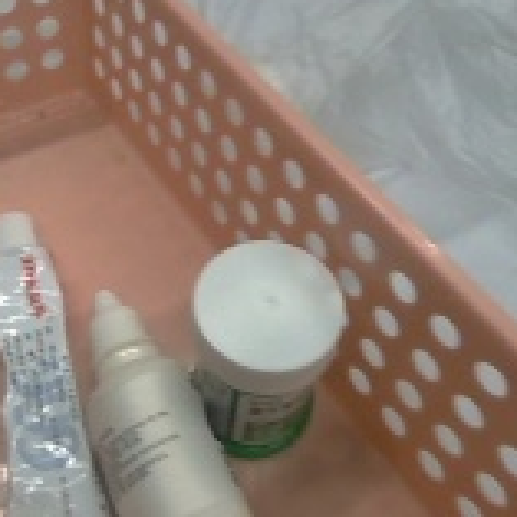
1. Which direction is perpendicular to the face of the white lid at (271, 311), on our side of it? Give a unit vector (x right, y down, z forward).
(0.09, -0.56, -0.83)
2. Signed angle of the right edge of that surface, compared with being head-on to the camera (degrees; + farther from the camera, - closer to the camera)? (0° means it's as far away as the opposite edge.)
7
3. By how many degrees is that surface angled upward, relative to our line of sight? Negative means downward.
30
